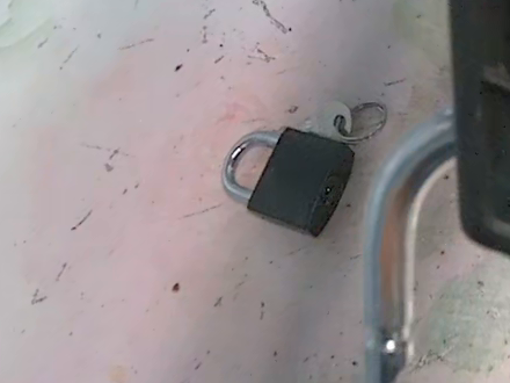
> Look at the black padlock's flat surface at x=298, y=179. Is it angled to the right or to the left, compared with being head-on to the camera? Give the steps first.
Normal (right, down, forward): [-0.52, -0.38, -0.77]
Result: Left.
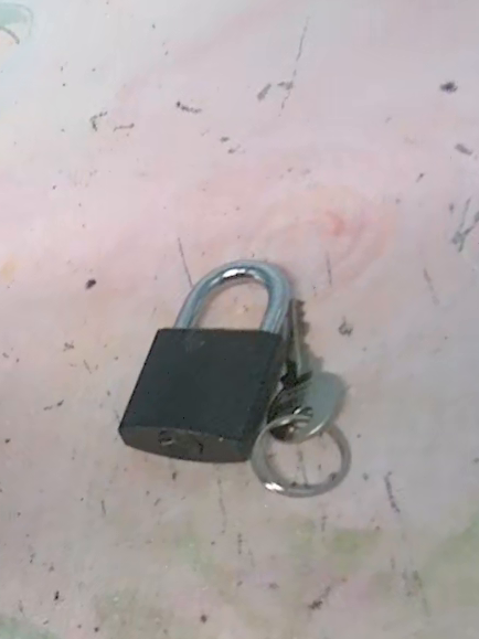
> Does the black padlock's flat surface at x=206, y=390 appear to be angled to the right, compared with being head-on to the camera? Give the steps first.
Normal (right, down, forward): [-0.21, -0.62, -0.75]
Result: No.
